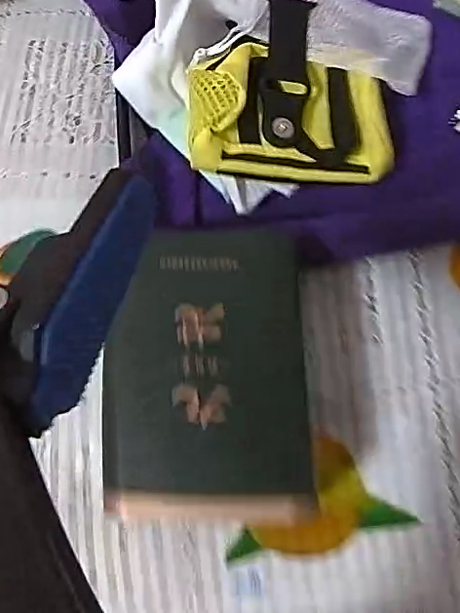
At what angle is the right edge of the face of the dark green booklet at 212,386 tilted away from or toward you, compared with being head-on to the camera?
5 degrees toward me
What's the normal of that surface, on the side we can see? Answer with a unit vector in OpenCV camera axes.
(-0.06, -0.23, -0.97)
